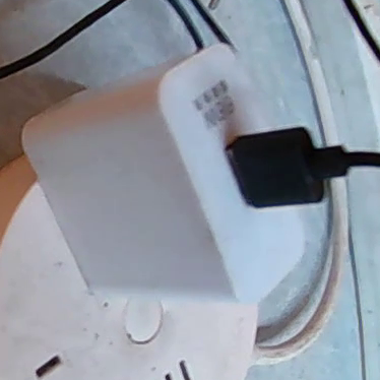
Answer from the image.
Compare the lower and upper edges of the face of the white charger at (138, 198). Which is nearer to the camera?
Upper

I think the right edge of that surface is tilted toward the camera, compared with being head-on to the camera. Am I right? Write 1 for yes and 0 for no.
1

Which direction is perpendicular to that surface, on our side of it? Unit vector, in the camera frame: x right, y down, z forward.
[-0.56, 0.45, -0.69]

